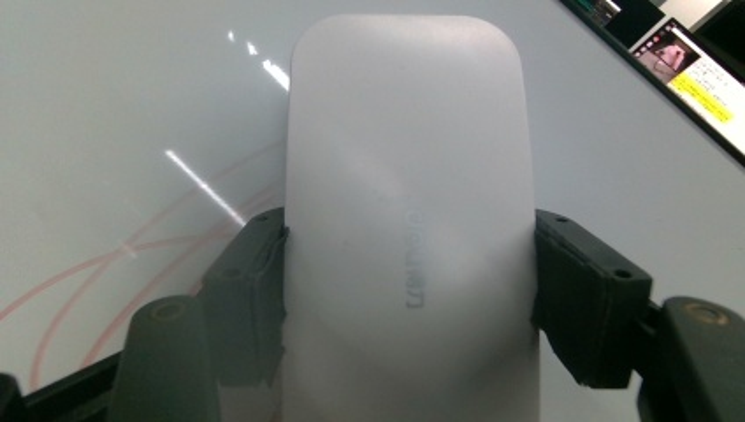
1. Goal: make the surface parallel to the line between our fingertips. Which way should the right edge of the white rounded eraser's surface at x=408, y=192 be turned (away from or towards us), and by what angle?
turn it 1° towards us
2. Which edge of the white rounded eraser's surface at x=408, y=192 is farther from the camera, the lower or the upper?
the upper edge
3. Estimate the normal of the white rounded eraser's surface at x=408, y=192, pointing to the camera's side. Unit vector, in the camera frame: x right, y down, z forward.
[0.03, -0.16, -0.99]
